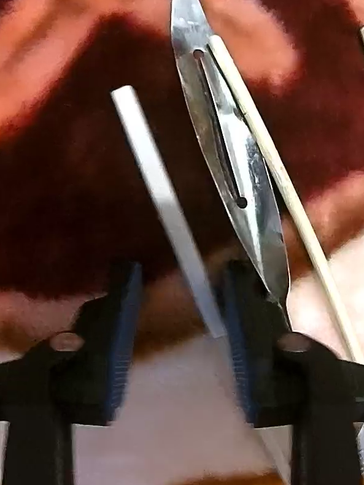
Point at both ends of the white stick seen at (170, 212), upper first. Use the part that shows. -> (120, 87) and (221, 336)
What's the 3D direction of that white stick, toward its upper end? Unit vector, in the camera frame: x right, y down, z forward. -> (-0.37, -0.92, -0.10)
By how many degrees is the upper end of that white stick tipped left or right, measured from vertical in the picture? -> Left by 22°
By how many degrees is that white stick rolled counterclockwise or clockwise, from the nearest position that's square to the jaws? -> Counterclockwise by 23°
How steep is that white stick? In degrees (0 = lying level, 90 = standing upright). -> 3°
